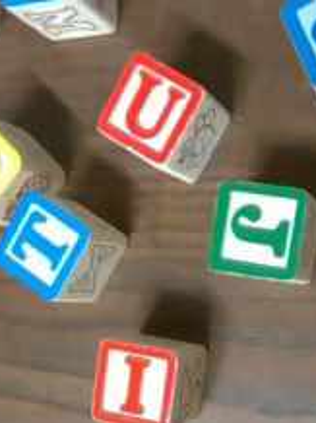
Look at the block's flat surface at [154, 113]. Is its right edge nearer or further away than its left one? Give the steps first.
Normal (right, down, forward): [-0.40, -0.14, -0.91]
Result: nearer
